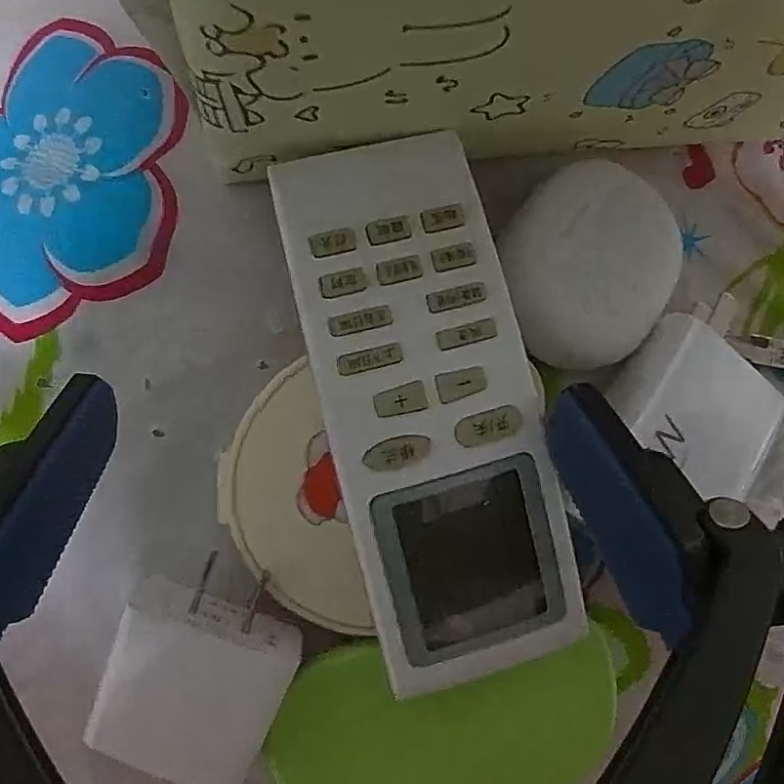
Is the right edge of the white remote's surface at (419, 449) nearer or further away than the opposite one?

Further away

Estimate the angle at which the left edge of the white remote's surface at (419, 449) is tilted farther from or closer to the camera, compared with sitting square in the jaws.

0°

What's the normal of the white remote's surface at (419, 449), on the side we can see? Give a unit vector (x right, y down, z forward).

[0.12, -0.02, -0.99]

